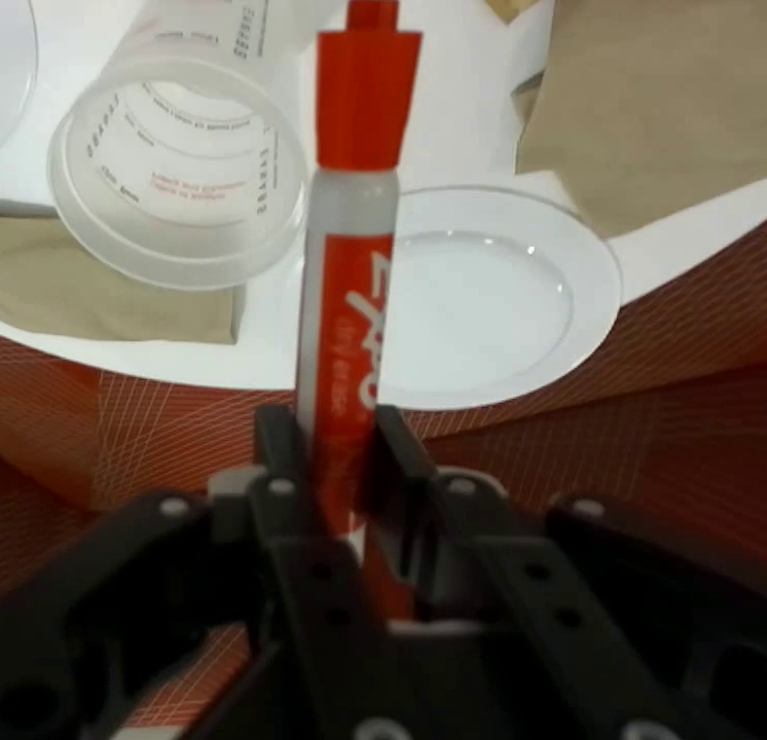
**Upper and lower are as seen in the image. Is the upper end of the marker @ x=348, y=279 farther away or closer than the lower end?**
closer

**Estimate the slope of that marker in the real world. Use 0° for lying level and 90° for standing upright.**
30°

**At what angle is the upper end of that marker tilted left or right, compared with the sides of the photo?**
4° right

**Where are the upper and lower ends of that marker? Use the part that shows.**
x=369, y=0 and x=329, y=533

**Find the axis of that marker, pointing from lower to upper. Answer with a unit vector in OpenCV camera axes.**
(0.09, -0.91, -0.42)

